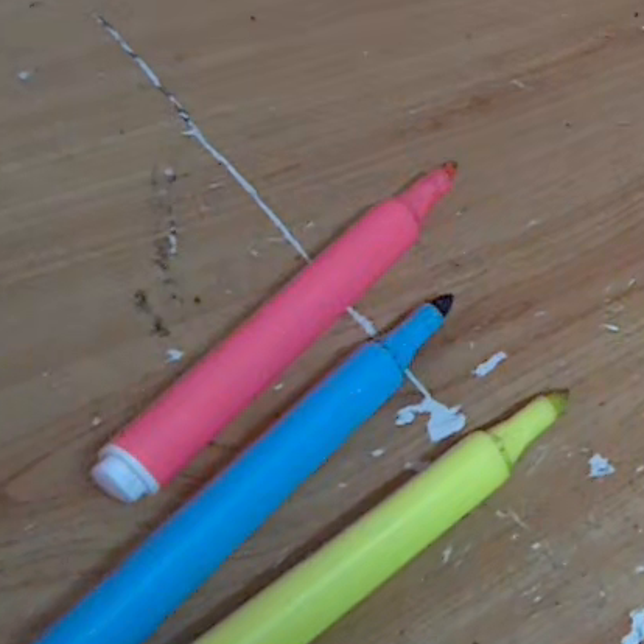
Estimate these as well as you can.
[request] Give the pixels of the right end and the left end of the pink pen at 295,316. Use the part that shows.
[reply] 456,165 and 106,491
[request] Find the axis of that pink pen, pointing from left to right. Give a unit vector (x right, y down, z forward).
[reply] [0.64, -0.65, 0.42]
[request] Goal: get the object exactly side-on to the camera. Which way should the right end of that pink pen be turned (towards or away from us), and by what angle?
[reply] Turn it towards us by 25°.
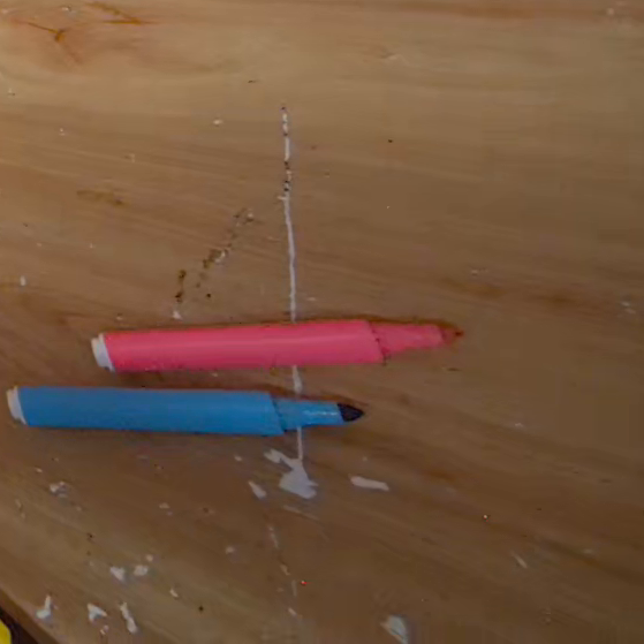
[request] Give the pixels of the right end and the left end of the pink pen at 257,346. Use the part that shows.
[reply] 455,336 and 94,355
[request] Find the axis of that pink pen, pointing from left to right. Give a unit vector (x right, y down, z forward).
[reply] [0.97, -0.24, 0.09]
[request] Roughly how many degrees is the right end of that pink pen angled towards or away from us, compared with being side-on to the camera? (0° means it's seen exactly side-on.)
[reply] Away by 3°.
